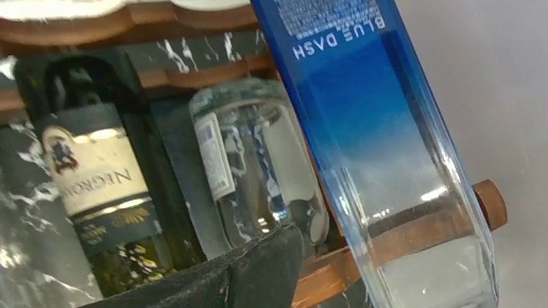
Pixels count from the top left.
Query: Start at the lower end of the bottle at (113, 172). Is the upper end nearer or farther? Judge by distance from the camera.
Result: farther
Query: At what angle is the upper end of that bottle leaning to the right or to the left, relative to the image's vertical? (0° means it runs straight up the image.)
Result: 22 deg to the left
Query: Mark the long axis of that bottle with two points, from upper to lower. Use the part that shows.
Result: (64, 52) and (156, 280)
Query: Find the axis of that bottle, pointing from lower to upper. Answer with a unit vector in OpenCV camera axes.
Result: x=-0.33, y=-0.94, z=0.11
